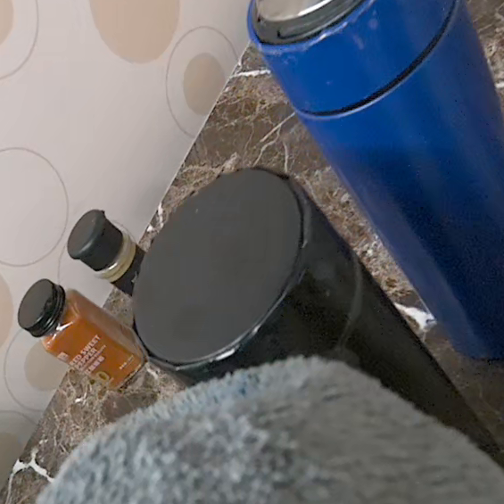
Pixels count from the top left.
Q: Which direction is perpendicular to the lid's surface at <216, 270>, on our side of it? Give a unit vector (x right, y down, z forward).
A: x=-0.54, y=-0.51, z=-0.67
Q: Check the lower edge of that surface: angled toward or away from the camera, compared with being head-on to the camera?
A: toward the camera
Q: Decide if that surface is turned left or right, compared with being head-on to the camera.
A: left
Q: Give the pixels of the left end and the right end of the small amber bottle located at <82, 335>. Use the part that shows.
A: <23, 297> and <139, 371>
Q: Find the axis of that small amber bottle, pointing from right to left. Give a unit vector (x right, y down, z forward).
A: x=-0.59, y=-0.53, z=-0.60
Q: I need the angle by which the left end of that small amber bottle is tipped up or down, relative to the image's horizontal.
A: 33 degrees up
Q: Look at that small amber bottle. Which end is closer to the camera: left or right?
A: the left end
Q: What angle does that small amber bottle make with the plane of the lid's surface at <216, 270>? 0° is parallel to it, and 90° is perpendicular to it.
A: 85 degrees
